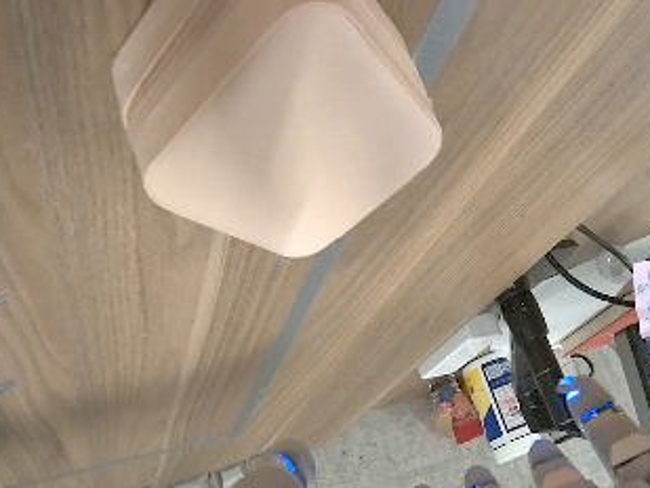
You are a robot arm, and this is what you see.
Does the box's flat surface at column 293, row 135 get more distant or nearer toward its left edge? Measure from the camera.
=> Nearer
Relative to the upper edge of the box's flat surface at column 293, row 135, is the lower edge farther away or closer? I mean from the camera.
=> Farther away
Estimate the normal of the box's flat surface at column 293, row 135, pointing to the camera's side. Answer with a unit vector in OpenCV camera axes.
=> [0.28, 0.80, -0.53]
